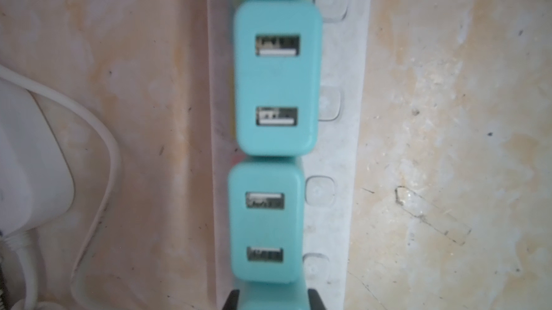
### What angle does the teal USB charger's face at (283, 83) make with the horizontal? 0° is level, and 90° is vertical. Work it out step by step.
Normal (right, down, forward): x=-0.01, y=0.05, z=-1.00
Up: x=-0.08, y=0.06, z=-0.99
Result: 4 degrees.

